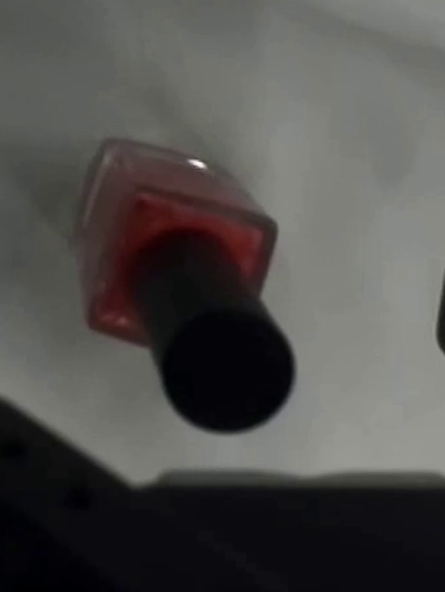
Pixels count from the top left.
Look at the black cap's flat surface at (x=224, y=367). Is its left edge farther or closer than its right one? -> Closer
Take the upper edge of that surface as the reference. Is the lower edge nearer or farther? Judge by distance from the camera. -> Farther
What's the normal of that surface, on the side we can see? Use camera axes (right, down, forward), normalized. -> (0.13, 0.28, -0.95)
